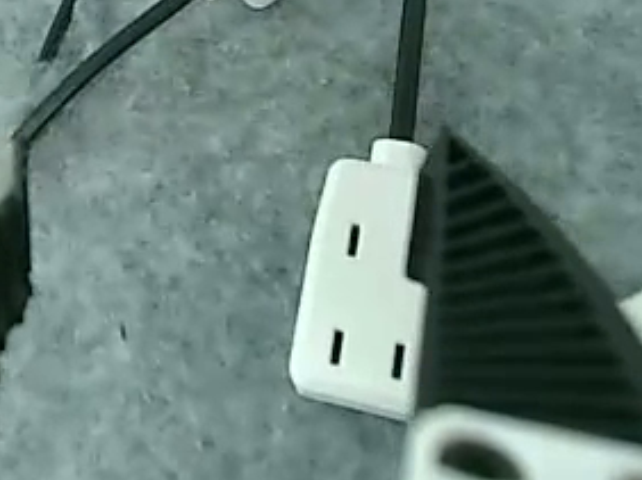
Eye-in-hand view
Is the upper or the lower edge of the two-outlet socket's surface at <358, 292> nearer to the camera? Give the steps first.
Normal (right, down, forward): (-0.07, -0.23, -0.97)
Result: lower
